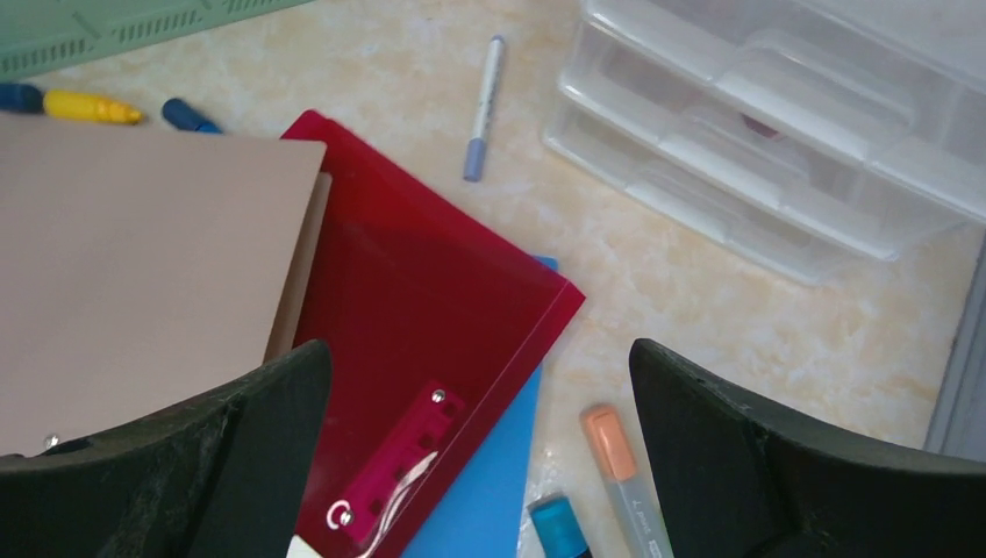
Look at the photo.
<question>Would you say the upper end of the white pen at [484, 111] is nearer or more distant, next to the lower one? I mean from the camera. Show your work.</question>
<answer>Ends: upper [498, 35]; lower [470, 181]
Axis, lower to upper (right, down, forward): x=0.16, y=-0.96, z=0.25
Result: more distant</answer>
